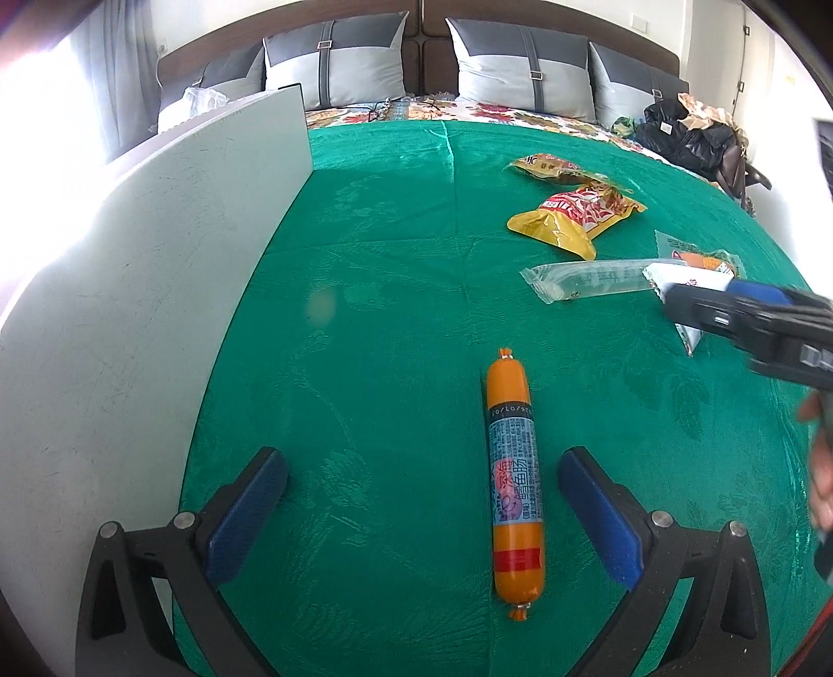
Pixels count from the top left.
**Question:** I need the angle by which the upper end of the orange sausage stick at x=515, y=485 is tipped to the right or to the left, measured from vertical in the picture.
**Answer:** left by 5 degrees

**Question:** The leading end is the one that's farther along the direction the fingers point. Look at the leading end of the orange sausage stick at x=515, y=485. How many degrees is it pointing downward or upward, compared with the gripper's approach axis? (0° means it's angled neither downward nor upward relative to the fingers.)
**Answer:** up by 40 degrees

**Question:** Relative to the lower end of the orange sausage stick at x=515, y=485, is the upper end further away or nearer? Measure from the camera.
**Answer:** further away

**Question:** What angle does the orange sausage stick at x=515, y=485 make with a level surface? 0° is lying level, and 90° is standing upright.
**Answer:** 1 degree

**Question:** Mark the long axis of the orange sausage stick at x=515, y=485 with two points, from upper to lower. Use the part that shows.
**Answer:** x=499, y=348 and x=521, y=620

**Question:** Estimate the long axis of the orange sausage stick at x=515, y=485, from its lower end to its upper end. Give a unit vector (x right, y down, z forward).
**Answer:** (0.02, -0.79, 0.61)

